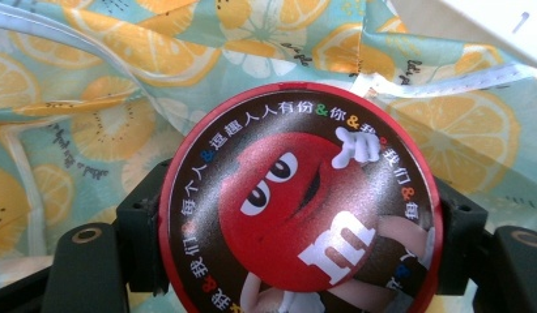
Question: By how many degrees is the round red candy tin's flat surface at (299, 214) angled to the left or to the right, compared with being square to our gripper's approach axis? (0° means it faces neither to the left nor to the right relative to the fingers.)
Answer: 3° to the left

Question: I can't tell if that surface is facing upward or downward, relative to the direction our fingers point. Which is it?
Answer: Upward

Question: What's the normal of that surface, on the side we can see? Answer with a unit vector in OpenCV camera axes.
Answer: [-0.01, -0.10, -0.99]

